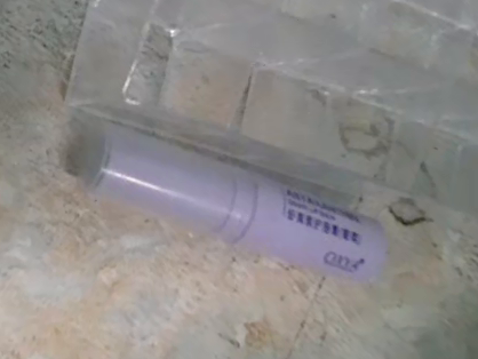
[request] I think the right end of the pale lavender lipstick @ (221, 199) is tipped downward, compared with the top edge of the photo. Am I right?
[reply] Yes.
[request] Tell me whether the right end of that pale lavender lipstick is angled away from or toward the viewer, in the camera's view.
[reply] Away.
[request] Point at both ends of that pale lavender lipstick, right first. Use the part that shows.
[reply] (385, 262) and (68, 141)
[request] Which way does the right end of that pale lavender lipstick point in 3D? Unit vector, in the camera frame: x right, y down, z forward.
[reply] (0.84, 0.30, 0.45)
